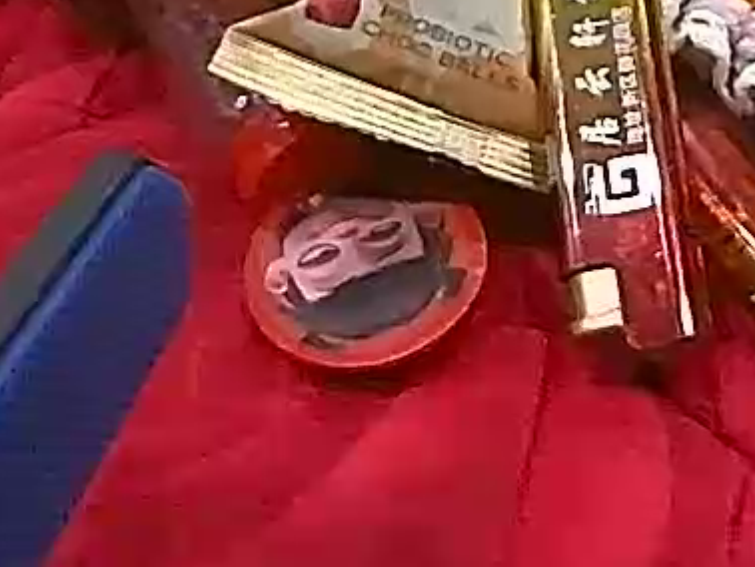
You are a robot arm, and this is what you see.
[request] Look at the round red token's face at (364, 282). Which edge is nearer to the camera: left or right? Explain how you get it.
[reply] Normal (right, down, forward): (-0.25, -0.50, -0.83)
Result: Right.
